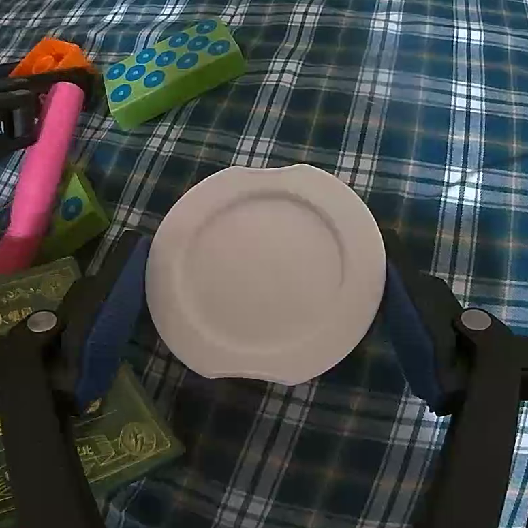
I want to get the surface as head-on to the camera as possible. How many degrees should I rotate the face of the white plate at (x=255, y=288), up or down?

Turn it 15° down

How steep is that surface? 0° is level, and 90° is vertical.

5°

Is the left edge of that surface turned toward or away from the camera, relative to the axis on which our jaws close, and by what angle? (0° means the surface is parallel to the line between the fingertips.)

6° away

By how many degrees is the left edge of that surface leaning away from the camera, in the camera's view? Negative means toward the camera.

7

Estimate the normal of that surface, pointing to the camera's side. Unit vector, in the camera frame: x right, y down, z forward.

[-0.10, -0.31, -0.95]

